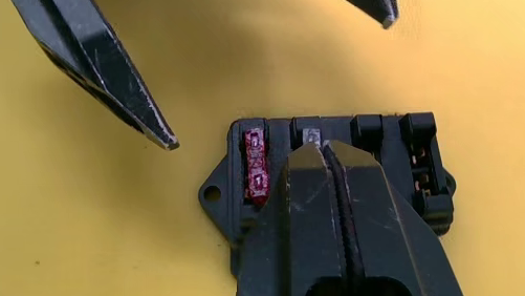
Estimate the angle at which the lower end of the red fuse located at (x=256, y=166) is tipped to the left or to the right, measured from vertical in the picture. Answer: 3° right
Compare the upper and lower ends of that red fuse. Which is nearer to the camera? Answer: lower
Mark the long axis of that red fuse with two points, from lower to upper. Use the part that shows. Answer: (x=258, y=205) and (x=254, y=128)
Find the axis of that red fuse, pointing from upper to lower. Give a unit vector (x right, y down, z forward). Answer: x=0.06, y=0.93, z=-0.36
